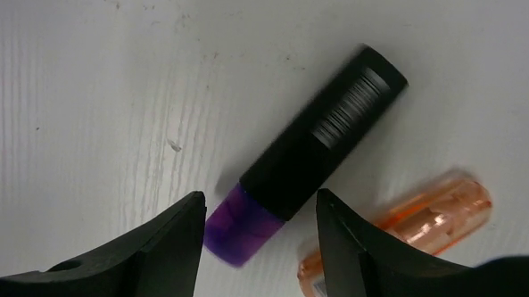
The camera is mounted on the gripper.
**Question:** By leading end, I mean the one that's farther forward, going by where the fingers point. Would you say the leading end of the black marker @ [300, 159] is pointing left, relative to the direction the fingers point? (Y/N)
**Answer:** N

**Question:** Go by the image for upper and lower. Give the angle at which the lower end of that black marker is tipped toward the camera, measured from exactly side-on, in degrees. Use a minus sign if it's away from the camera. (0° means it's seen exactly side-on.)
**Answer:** -7

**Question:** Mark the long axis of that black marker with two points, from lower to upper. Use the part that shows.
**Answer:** [216, 257] and [385, 58]

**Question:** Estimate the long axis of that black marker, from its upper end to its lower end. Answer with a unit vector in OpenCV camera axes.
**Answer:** [-0.63, 0.76, 0.15]

